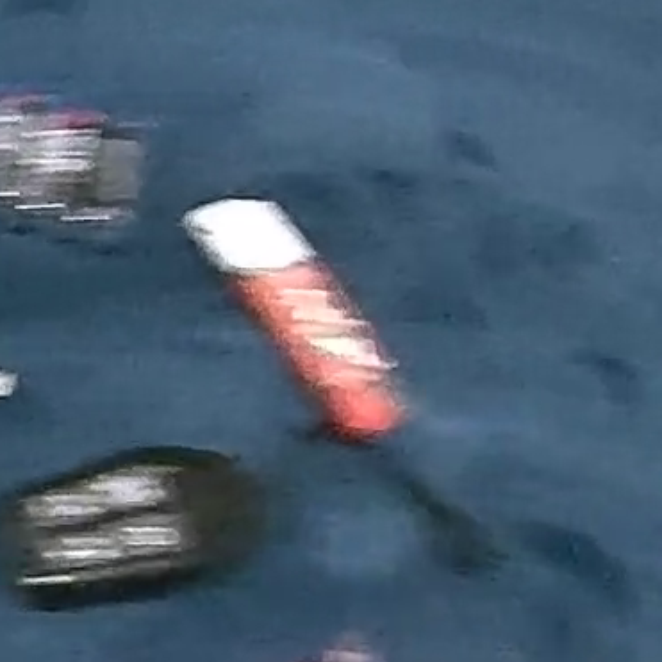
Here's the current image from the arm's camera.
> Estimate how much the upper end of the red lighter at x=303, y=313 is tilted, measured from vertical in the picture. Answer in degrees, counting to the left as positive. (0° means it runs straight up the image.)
36
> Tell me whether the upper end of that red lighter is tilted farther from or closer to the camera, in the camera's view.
farther from the camera
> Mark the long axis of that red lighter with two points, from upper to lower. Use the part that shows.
x=213, y=194 and x=388, y=434
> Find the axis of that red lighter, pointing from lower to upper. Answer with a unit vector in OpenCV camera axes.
(-0.56, -0.76, 0.33)
